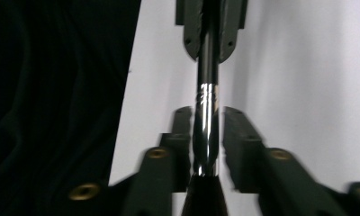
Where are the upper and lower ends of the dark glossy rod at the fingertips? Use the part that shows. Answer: [210, 0] and [205, 175]
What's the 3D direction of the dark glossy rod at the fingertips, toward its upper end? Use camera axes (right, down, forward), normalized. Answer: [0.04, -1.00, 0.08]
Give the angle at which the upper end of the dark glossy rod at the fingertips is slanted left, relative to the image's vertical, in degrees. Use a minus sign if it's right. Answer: -2
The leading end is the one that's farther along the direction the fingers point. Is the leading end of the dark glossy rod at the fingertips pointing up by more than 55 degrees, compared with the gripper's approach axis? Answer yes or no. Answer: Yes
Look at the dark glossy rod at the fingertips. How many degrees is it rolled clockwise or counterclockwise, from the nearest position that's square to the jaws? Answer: 2 degrees clockwise
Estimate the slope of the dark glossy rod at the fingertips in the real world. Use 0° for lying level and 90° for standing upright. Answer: 7 degrees
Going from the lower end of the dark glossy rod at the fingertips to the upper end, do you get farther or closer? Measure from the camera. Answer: Farther
